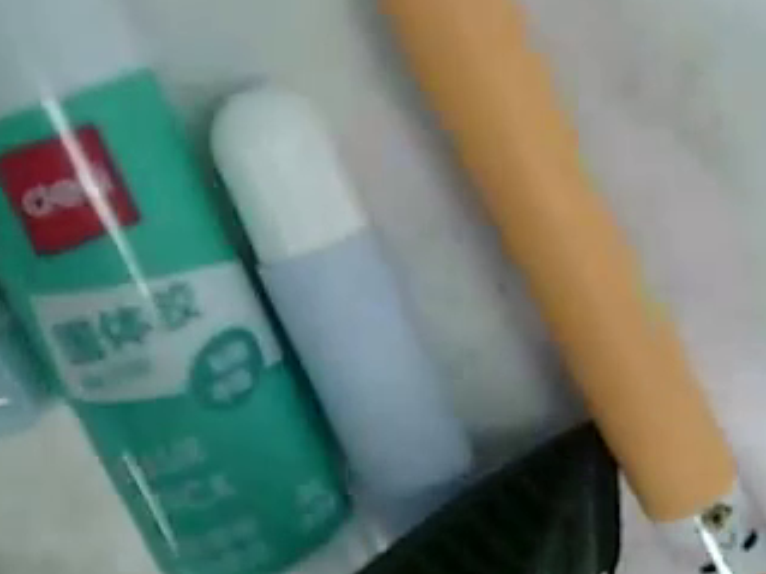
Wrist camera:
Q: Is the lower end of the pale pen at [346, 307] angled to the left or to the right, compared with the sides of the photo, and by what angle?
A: 24 degrees right
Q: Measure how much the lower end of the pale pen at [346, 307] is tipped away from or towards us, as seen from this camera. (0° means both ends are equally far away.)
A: 10 degrees away
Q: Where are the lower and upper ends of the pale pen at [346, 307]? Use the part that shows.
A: [437, 516] and [249, 88]
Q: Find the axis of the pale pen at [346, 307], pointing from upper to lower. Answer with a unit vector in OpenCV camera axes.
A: [0.37, 0.91, 0.16]
